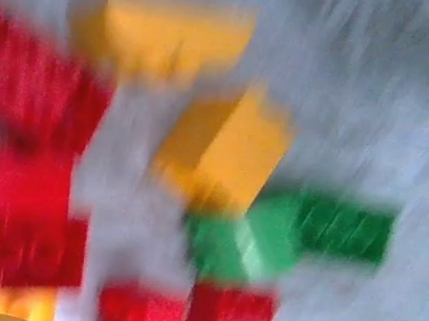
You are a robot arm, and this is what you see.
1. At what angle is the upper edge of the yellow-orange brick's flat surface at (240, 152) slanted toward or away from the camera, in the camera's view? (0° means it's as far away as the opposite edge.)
3 degrees toward
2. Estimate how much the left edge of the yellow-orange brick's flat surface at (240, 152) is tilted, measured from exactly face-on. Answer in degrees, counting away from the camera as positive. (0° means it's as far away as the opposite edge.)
-42
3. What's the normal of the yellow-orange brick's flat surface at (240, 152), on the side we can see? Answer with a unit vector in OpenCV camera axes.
x=0.64, y=0.04, z=-0.76
